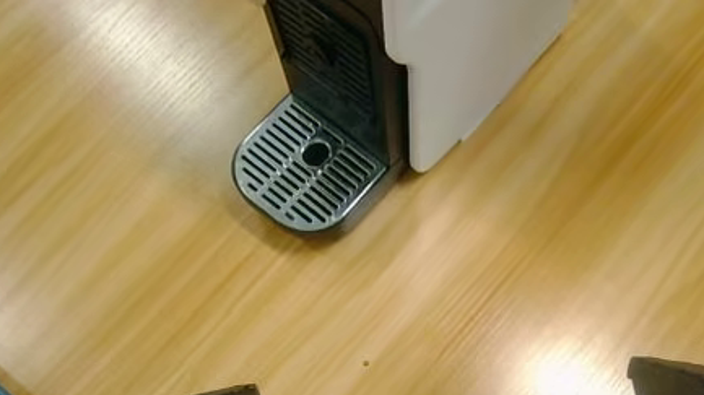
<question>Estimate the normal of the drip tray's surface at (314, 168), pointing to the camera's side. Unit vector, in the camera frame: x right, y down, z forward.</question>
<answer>x=-0.09, y=-0.51, z=-0.86</answer>
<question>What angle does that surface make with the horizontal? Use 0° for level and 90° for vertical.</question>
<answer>2°</answer>
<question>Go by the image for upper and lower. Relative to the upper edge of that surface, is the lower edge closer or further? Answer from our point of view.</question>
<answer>Closer</answer>
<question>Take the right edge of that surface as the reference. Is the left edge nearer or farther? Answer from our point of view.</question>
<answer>Farther</answer>
